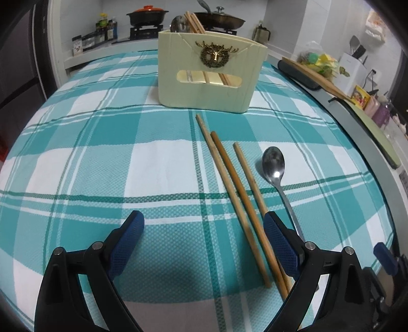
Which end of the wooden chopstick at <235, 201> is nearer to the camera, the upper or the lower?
The lower end.

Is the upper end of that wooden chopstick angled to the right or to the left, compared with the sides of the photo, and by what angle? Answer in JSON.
{"direction": "left", "degrees": 23}

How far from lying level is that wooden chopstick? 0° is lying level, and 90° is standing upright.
0 degrees.

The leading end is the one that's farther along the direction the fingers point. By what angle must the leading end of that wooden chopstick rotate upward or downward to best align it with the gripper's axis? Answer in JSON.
{"turn": "down", "degrees": 39}

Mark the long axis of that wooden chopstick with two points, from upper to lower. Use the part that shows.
<196, 114> and <269, 287>

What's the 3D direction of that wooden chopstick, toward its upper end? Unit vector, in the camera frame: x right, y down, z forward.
[-0.29, -0.77, 0.57]

